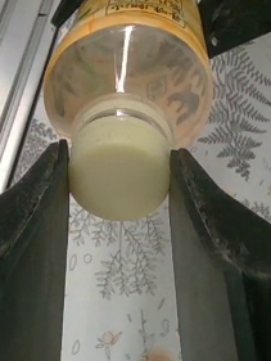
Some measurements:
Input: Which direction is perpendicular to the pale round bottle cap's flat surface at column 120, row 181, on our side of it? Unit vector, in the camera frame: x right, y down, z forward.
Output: [-0.01, 0.58, -0.82]
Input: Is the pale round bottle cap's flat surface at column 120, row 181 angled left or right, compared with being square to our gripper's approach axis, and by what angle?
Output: 1 deg left
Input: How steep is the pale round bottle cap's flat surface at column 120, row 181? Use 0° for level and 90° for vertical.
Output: 52 deg
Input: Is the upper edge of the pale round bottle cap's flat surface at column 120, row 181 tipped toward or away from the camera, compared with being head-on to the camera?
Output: Toward the camera
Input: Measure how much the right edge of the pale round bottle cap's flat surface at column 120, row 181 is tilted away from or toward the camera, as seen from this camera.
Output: 2 deg toward the camera
